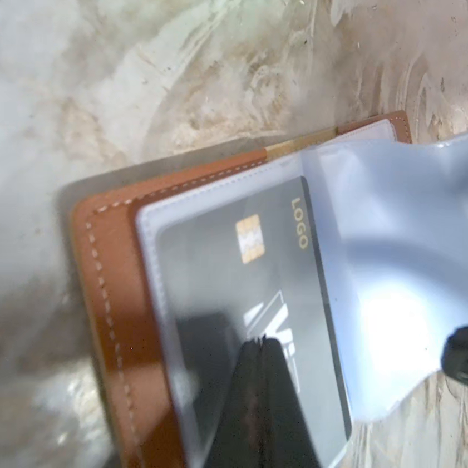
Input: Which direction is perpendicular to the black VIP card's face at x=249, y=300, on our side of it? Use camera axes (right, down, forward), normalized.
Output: [0.60, 0.07, -0.80]
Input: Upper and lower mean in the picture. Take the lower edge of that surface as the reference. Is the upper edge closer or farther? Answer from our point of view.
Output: closer
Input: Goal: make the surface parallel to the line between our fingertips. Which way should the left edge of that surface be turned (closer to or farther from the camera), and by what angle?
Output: turn it 41° farther from the camera
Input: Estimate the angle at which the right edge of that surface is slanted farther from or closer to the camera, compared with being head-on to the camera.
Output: 40° farther
